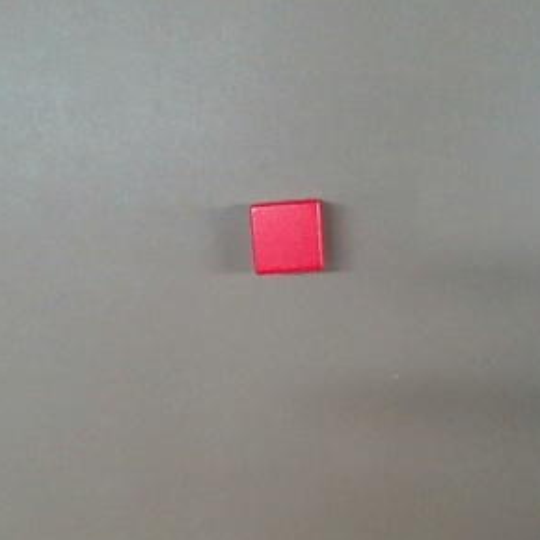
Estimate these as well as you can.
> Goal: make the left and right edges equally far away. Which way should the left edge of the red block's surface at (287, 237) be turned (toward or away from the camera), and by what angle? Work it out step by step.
Normal (right, down, forward): x=-0.06, y=0.11, z=-0.99
Result: turn it 2 degrees toward the camera
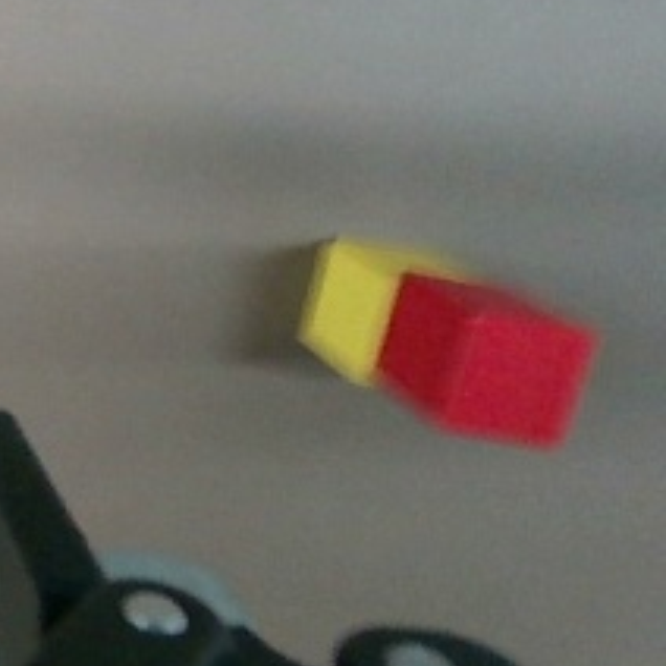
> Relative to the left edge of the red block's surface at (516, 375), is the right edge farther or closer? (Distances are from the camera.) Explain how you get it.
Normal (right, down, forward): x=0.30, y=0.34, z=-0.89
Result: farther
